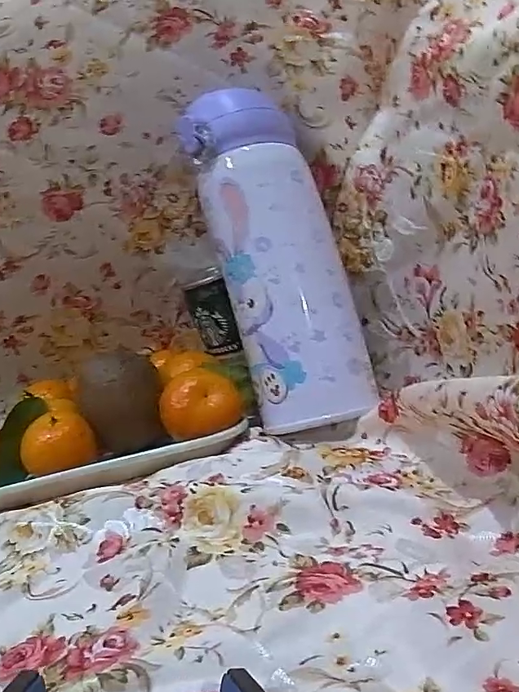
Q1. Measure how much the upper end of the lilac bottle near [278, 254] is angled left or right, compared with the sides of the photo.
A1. 17° left

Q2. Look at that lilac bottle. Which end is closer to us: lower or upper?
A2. lower

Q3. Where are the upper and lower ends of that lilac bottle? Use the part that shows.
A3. [219, 89] and [324, 425]

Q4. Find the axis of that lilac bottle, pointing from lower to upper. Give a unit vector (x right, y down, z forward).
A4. (-0.25, -0.96, 0.11)

